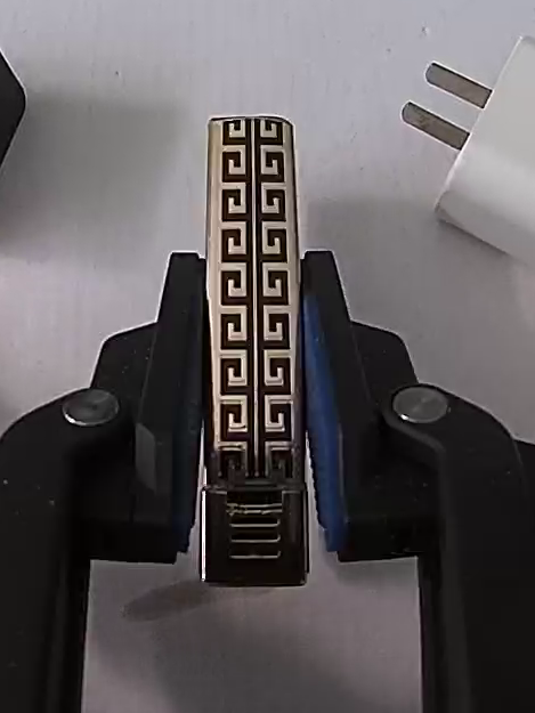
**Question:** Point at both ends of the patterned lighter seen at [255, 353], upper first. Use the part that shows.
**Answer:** [253, 115] and [257, 587]

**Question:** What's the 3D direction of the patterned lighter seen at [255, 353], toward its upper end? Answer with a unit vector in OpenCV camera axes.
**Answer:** [-0.01, -0.99, 0.10]

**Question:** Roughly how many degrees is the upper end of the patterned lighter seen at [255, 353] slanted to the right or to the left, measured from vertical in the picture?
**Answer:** 1° left

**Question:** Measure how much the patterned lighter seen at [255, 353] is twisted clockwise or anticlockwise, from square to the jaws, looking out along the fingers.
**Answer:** 0°

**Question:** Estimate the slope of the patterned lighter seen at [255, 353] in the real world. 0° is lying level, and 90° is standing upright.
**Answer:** 5°

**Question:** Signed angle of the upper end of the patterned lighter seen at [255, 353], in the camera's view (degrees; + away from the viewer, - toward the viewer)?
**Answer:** 7

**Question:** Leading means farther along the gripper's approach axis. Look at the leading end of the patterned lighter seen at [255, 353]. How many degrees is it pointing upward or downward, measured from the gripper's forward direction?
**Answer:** 48° up

